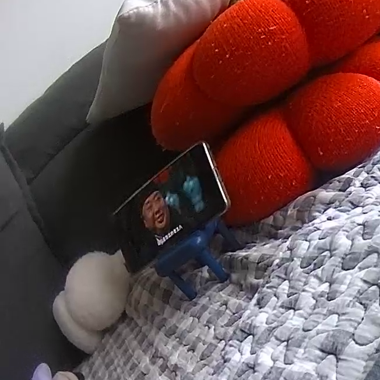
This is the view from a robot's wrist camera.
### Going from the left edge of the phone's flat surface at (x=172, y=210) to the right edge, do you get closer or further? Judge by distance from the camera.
Closer

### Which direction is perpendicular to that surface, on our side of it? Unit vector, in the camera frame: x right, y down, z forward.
[-0.61, 0.06, -0.79]

